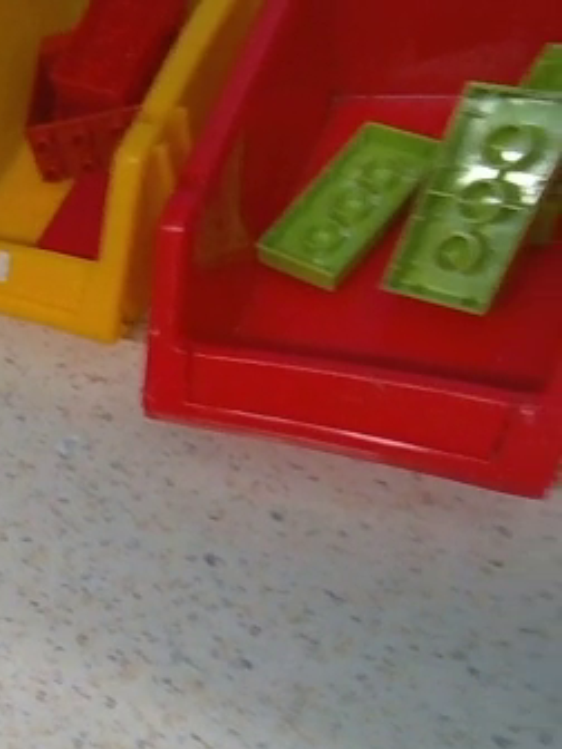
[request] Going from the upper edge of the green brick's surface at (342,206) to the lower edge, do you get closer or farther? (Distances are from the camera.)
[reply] Closer
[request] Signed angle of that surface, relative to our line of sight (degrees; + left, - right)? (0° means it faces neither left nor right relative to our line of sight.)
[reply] 1
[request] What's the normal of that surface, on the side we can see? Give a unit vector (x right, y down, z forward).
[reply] [-0.04, -0.49, -0.87]
